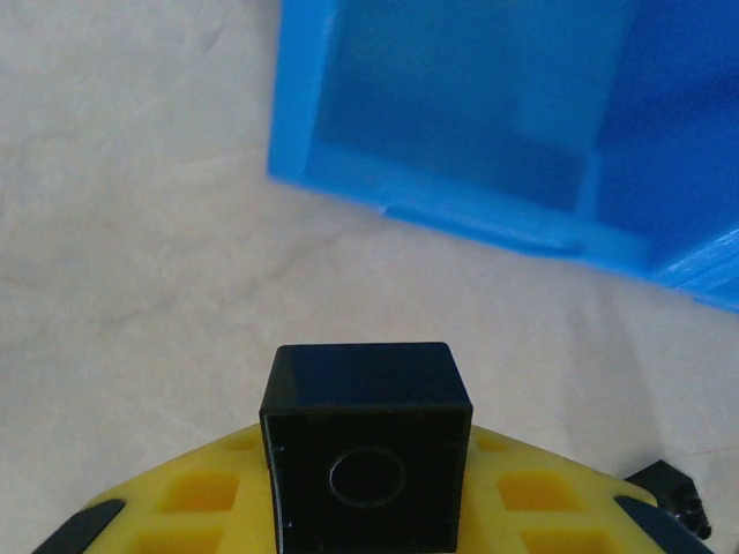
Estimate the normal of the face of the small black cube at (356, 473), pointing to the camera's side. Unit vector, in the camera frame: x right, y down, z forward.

x=0.03, y=0.25, z=-0.97

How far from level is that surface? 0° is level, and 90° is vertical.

11°

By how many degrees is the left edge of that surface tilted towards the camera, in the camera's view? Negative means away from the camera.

1

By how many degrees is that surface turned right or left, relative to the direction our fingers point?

right by 1°

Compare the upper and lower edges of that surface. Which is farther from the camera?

lower

